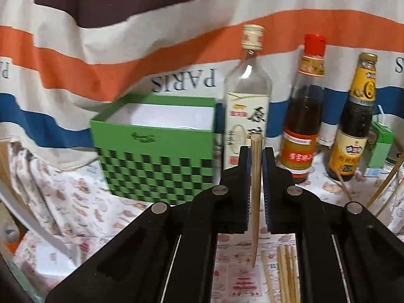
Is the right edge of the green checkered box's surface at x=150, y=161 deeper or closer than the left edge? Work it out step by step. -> Normal (right, down, forward): [-0.09, 0.54, -0.84]
Result: closer
